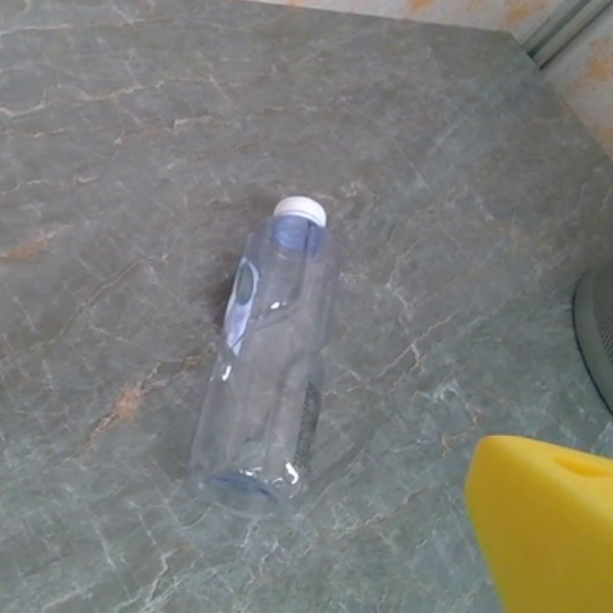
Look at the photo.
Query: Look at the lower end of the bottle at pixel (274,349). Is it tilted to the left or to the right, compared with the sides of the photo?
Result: left
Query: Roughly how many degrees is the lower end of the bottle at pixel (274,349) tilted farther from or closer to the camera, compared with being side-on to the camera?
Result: 36° closer
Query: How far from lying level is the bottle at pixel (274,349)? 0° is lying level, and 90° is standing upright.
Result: 1°
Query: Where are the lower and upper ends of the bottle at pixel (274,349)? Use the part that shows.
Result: (239,511) and (306,197)
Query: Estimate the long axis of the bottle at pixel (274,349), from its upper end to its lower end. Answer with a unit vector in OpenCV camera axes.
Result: [-0.15, 0.78, -0.61]
